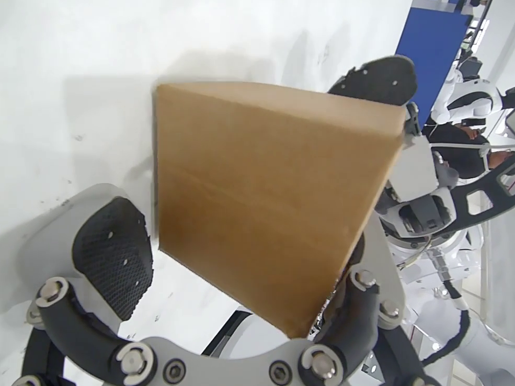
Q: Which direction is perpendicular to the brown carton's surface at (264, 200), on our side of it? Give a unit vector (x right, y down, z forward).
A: x=-0.41, y=0.31, z=-0.86
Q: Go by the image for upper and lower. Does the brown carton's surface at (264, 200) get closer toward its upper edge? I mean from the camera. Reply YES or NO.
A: YES
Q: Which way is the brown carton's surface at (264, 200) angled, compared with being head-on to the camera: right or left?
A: Left
